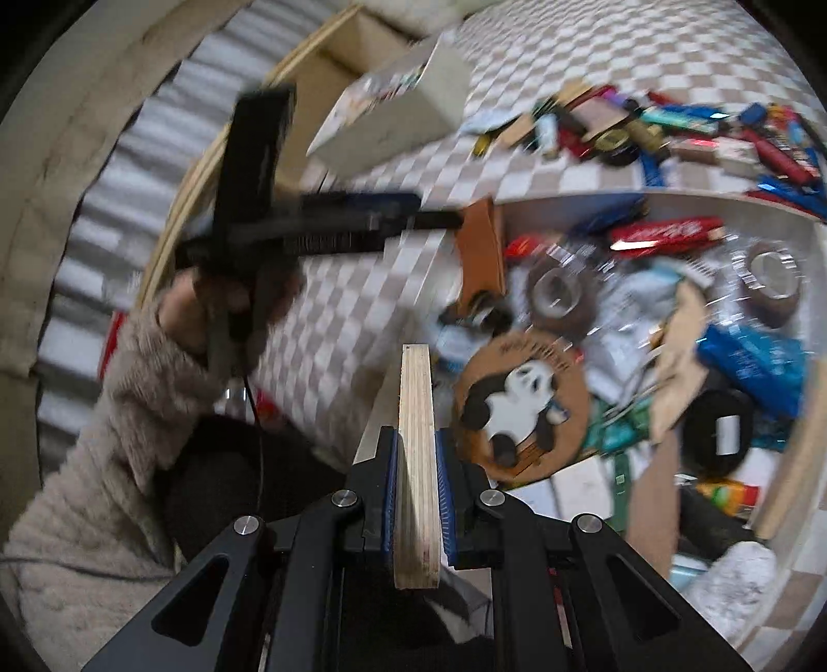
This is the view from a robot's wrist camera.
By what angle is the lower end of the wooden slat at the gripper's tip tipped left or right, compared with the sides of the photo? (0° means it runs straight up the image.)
0 degrees
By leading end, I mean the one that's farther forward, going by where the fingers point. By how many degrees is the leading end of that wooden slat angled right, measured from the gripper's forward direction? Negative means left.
0
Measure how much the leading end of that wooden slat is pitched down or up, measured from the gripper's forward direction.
30 degrees up
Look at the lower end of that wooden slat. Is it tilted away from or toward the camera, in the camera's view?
toward the camera
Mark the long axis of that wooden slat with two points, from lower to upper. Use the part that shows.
[417, 588] and [416, 345]
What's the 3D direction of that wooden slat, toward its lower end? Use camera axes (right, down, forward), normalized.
x=0.00, y=0.66, z=-0.75
